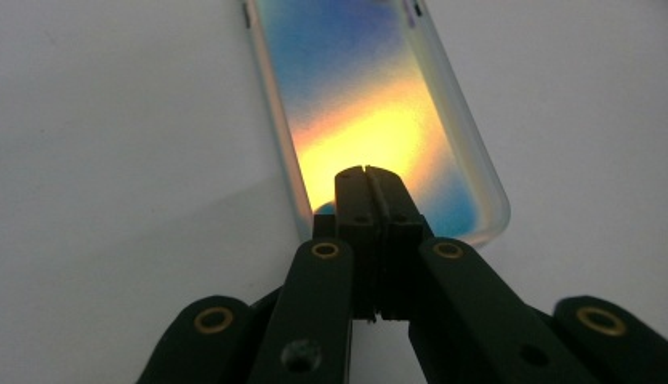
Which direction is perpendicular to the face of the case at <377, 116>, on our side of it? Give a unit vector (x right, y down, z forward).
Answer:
[0.27, -0.34, -0.90]
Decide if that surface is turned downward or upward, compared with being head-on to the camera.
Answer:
Upward.
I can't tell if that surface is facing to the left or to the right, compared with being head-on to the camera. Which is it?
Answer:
To the right.
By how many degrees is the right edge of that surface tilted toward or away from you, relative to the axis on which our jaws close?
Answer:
15 degrees away from me.
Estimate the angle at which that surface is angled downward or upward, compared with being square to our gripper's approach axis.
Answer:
39 degrees upward.
